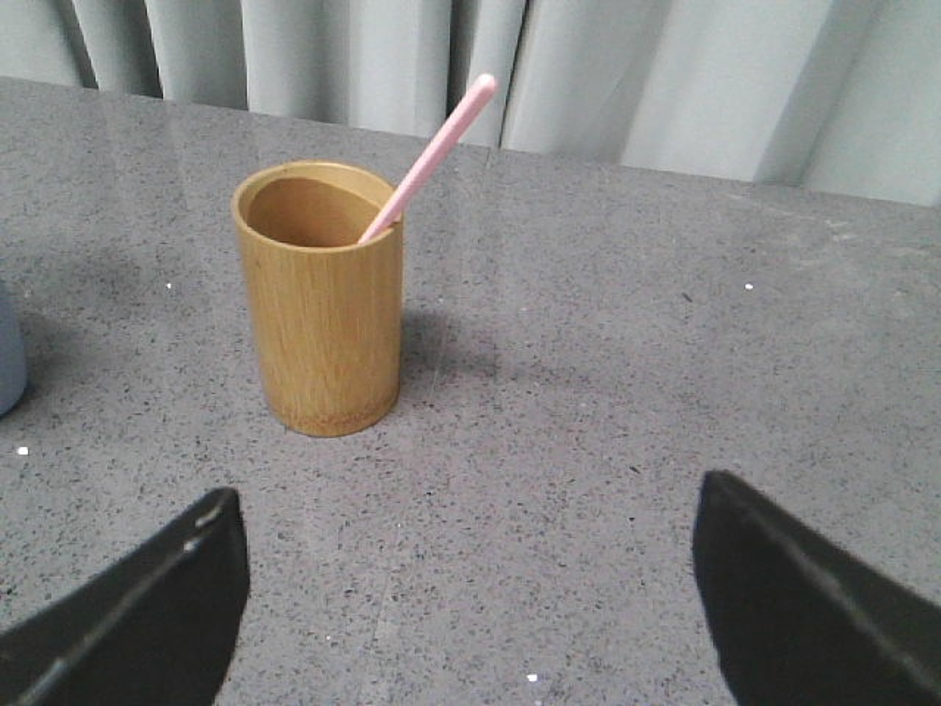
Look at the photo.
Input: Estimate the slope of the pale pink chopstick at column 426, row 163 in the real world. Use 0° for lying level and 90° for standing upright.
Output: 59 degrees
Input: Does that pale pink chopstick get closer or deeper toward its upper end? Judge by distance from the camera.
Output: Closer
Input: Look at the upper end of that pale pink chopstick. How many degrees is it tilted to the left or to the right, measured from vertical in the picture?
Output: Right by 38 degrees
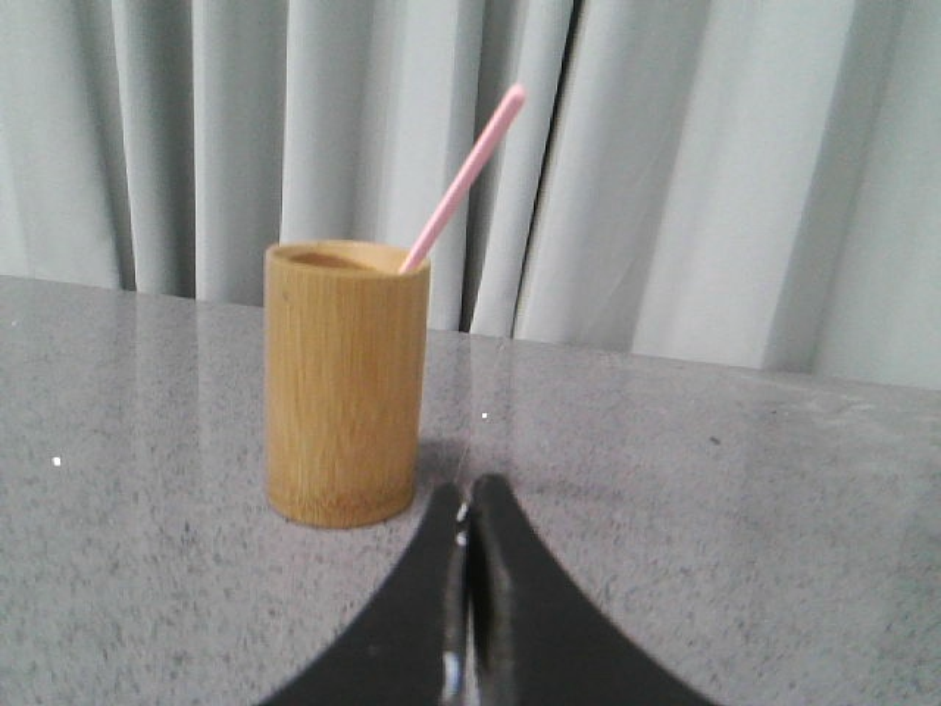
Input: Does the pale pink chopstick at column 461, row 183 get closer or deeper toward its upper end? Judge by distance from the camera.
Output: Closer
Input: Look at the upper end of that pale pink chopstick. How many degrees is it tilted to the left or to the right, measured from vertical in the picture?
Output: Right by 32 degrees
